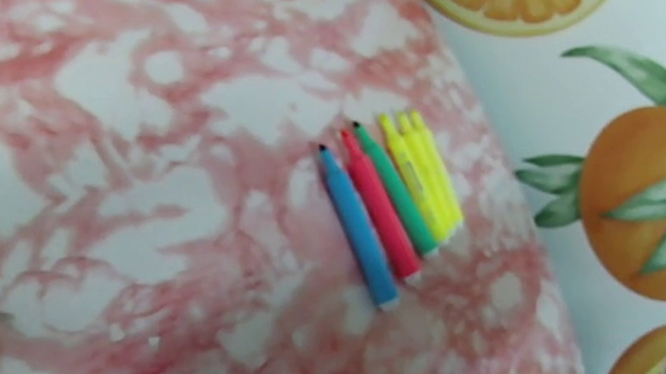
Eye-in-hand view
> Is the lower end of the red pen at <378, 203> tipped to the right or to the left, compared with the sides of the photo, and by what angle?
Right by 25°
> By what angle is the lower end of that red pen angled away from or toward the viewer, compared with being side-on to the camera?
Toward by 7°
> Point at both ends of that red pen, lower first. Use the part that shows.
<411, 278> and <342, 130>
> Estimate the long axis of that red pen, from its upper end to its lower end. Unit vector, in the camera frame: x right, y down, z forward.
(0.41, 0.90, -0.18)
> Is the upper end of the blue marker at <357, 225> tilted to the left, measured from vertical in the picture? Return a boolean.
True
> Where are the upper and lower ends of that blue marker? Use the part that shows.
<321, 145> and <391, 307>
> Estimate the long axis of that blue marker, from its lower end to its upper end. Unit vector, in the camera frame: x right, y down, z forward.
(-0.40, -0.90, 0.17)
